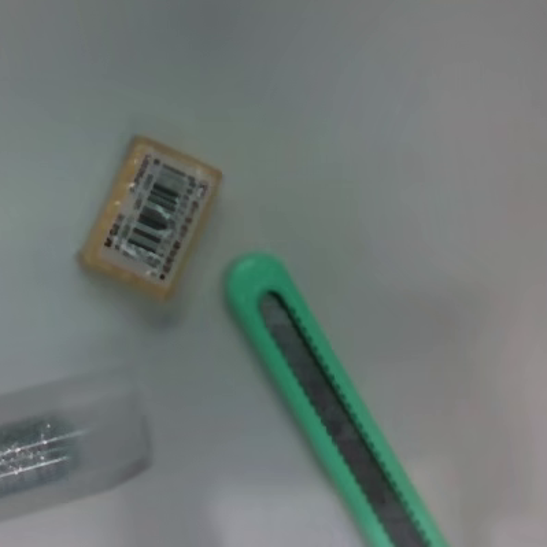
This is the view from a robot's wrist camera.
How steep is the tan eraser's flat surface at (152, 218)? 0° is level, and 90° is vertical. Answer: 1°
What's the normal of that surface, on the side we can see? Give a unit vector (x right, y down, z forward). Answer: [0.23, -0.02, -0.97]
